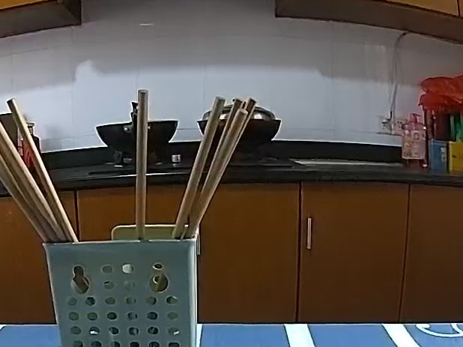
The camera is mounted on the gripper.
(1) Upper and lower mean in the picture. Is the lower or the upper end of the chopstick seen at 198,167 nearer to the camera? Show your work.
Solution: Ends: upper 221,97; lower 175,238
Axis, lower to upper (right, down, forward): x=0.32, y=-0.89, z=-0.33
Result: The upper end.
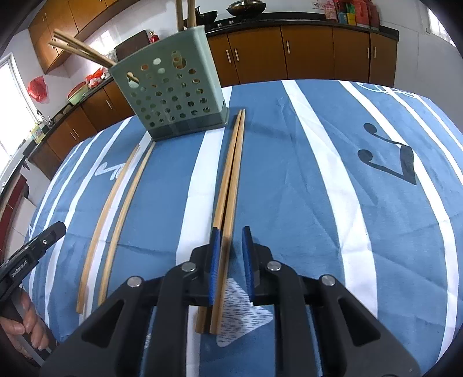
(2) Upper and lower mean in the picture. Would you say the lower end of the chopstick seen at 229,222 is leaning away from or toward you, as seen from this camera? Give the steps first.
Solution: Ends: lower 214,334; upper 243,109
Axis, upper to lower (right, down, forward): x=-0.11, y=0.82, z=-0.57
Result: Toward me.
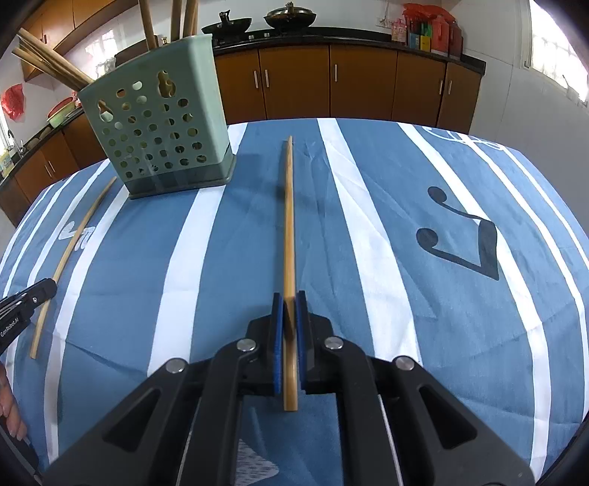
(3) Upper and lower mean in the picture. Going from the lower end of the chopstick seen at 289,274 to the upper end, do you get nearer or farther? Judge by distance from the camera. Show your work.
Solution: Ends: upper 288,135; lower 290,411
Axis, lower to upper (right, down, forward): x=-0.02, y=-0.77, z=0.64
Result: Farther.
